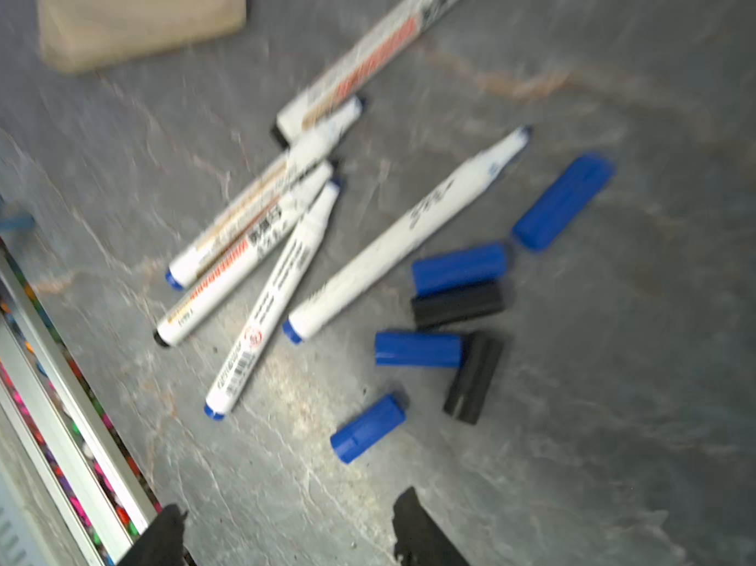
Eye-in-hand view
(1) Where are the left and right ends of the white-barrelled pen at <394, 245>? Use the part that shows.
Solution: <287, 336> and <530, 129>
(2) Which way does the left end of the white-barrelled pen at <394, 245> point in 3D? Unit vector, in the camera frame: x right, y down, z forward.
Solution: (-0.78, 0.62, 0.05)
